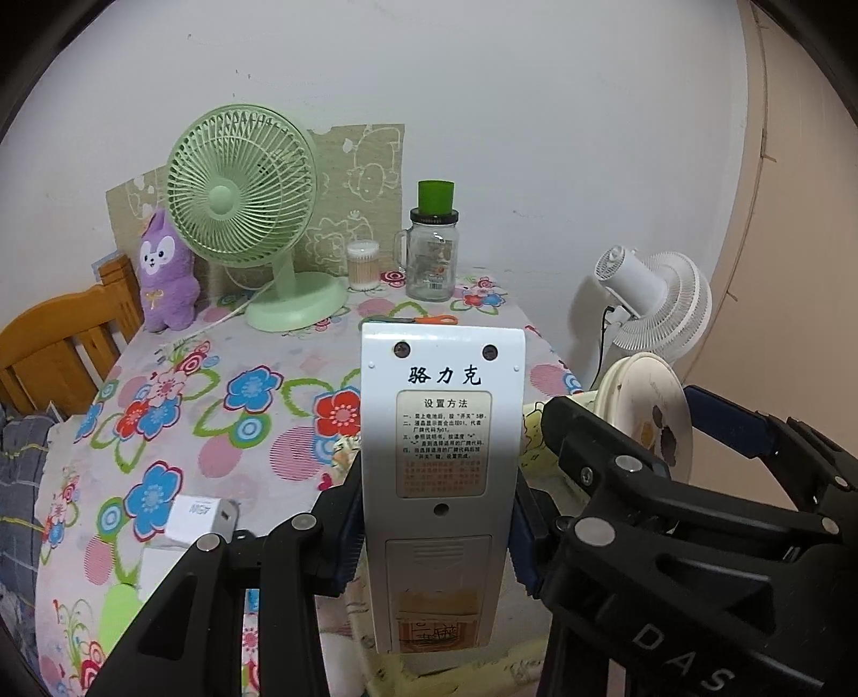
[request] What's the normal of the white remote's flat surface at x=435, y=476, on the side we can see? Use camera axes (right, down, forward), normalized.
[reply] [0.10, -0.01, -0.99]
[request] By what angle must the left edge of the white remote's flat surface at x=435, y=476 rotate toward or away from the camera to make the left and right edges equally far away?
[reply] Turn it away from the camera by 7°
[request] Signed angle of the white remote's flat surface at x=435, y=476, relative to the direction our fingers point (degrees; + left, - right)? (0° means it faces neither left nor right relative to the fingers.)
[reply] -6
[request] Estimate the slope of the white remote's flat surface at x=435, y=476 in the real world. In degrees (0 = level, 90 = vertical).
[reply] 53°
